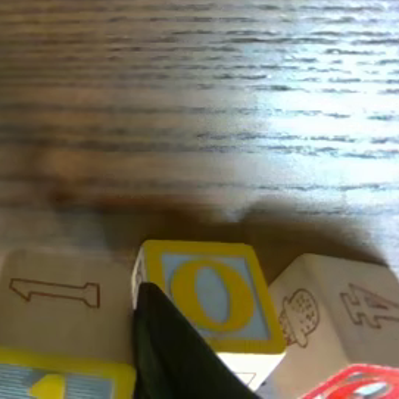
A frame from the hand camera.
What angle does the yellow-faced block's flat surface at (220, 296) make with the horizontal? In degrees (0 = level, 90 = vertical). 87°
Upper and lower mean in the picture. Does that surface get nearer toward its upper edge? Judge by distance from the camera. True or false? false
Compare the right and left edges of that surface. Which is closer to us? left
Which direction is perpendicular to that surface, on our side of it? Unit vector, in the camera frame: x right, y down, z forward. x=0.22, y=-0.63, z=-0.74
